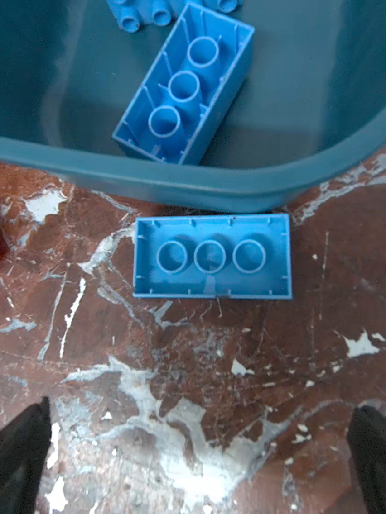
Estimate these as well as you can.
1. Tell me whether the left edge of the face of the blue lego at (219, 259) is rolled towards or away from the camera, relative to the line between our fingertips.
Away from the camera.
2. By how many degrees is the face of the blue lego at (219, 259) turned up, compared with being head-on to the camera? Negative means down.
8
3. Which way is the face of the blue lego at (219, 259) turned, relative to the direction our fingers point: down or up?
Up.
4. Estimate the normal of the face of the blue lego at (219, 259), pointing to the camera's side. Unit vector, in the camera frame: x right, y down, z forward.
[-0.19, -0.15, -0.97]
